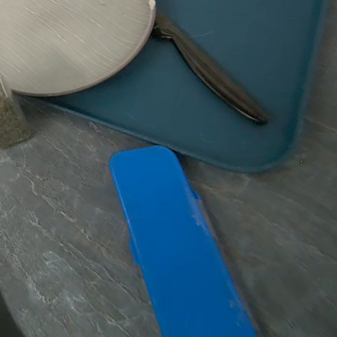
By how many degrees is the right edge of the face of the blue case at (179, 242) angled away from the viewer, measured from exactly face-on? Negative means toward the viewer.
1
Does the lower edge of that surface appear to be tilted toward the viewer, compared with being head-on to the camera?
yes
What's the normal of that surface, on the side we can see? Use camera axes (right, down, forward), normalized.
(0.01, -0.32, -0.95)
